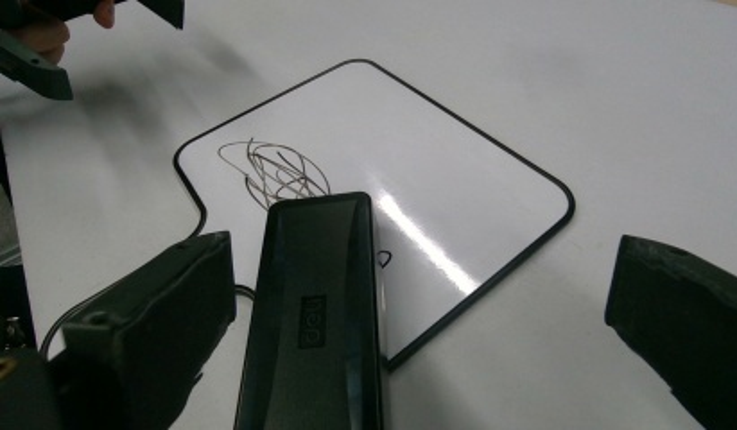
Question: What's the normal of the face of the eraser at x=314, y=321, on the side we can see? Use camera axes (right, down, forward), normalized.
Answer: [-0.15, -0.61, -0.78]

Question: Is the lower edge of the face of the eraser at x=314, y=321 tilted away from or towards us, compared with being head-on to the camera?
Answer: towards

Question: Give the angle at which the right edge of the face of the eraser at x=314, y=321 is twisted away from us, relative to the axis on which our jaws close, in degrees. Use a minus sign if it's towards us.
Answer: -8

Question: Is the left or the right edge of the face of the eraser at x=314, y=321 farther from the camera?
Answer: left

